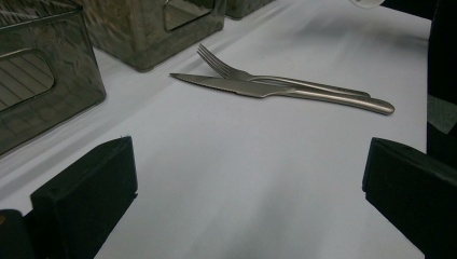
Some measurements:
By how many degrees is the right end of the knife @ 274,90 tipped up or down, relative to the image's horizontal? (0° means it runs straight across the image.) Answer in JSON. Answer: {"direction": "down", "degrees": 7}
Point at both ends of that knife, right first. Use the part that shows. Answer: 395,106 and 170,78
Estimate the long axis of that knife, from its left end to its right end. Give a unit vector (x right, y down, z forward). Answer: x=0.99, y=0.12, z=0.02
